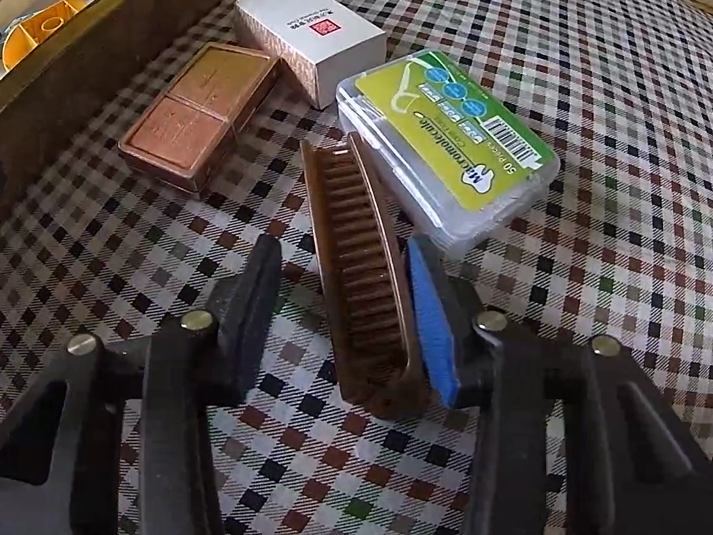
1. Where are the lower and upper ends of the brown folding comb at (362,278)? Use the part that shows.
(392,419) and (333,135)
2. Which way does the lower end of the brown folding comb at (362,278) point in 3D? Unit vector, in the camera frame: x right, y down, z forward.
(0.18, 0.91, -0.37)
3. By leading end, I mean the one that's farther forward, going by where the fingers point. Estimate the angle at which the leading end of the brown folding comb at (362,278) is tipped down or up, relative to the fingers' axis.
35° up
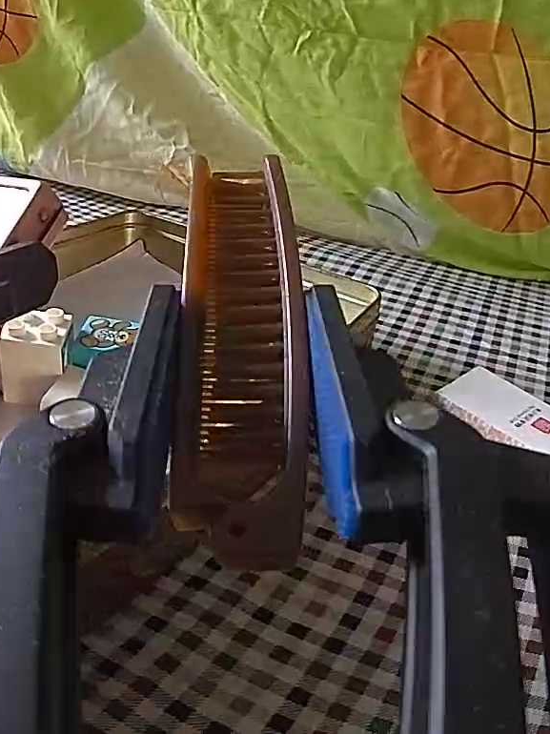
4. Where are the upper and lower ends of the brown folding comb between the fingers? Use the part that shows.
(239,157) and (241,569)
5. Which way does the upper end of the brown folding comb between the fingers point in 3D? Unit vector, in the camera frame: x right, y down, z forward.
(-0.04, -0.91, 0.41)
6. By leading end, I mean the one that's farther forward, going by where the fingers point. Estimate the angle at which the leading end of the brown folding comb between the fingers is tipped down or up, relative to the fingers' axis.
30° up
